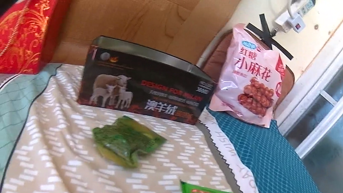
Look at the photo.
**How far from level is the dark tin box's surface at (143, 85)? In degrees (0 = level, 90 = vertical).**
85°.

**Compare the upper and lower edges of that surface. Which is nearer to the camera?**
Upper.

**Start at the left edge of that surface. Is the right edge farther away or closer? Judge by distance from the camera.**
Farther away.

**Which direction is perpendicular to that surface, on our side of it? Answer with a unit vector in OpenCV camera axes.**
x=0.26, y=0.42, z=-0.87

